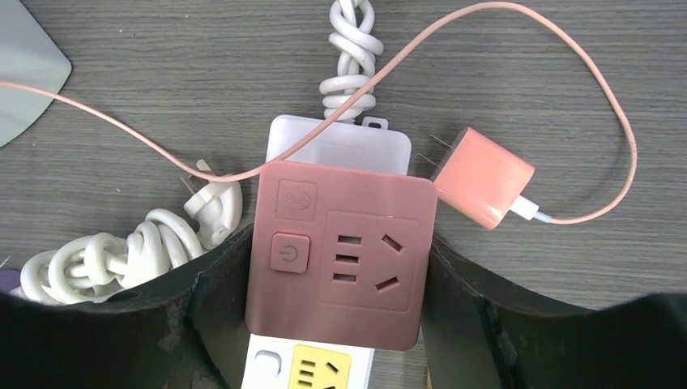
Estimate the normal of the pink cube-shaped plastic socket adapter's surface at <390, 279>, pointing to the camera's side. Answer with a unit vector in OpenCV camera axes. (0.00, 0.07, -1.00)
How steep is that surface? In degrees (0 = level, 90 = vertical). 6 degrees.
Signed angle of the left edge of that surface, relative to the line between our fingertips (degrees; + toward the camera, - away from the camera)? 0
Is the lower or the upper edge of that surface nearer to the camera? Upper.
